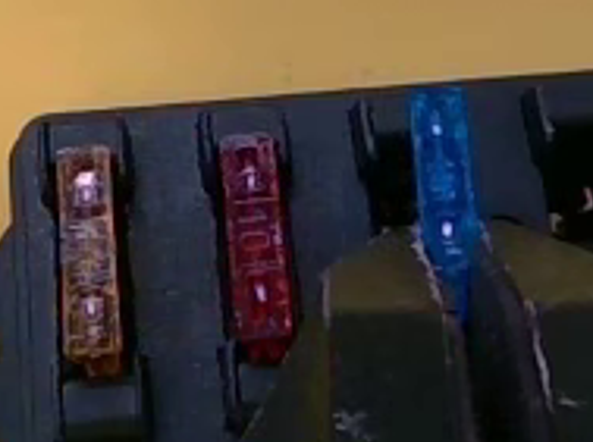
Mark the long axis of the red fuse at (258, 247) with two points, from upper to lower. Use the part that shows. (246, 134) and (270, 362)
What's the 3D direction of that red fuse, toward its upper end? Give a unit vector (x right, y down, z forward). [-0.11, -0.93, 0.35]
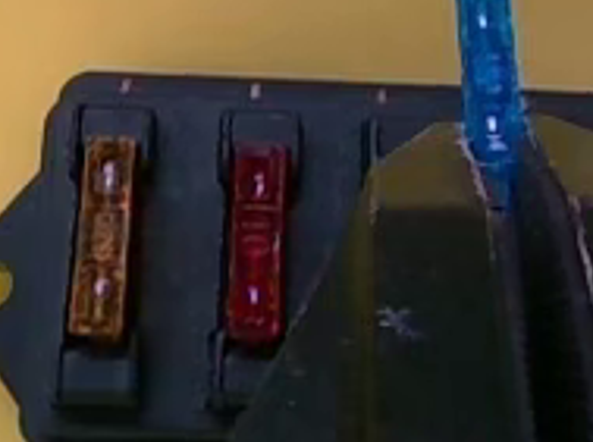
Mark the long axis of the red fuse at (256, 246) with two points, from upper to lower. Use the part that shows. (260, 146) and (252, 349)
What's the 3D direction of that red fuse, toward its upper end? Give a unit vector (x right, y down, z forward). [0.02, -0.97, 0.23]
